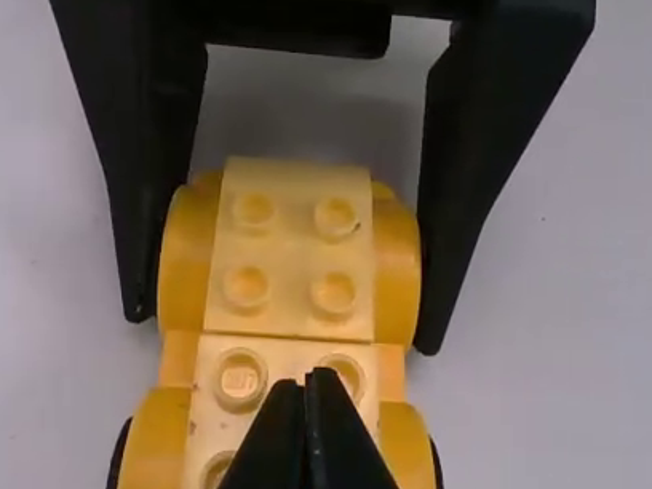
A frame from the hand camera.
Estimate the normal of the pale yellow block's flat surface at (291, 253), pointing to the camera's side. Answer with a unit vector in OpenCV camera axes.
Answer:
[0.09, -0.46, -0.88]
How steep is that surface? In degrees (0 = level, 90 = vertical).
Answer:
1 degree.
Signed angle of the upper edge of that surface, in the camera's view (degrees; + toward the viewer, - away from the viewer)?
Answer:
-26
